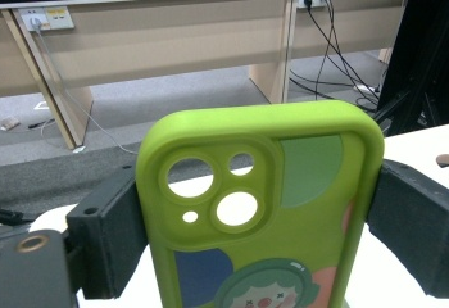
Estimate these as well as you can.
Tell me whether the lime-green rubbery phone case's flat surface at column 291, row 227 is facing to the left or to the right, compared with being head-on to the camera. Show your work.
Normal (right, down, forward): (0.11, 0.40, -0.91)
Result: To the right.
